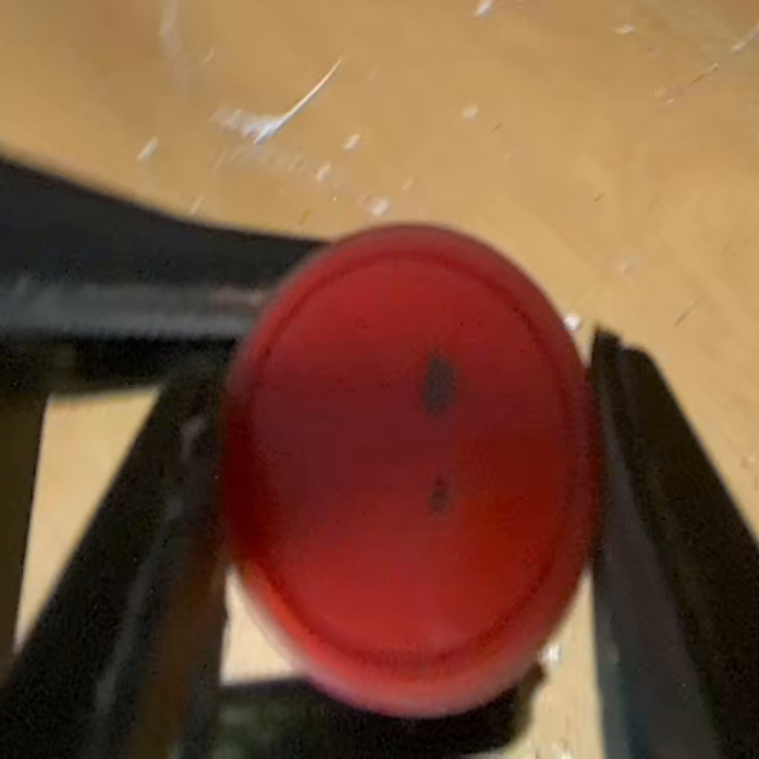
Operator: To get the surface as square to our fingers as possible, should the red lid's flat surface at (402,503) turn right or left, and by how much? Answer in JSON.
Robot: {"turn": "right", "degrees": 7}
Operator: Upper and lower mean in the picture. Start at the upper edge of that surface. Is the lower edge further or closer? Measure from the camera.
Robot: further
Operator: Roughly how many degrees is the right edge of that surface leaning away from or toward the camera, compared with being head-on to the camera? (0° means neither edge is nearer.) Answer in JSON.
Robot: {"direction": "toward", "degrees": 3}
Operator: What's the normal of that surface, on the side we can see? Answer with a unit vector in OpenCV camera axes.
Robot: (-0.08, 0.14, -0.99)
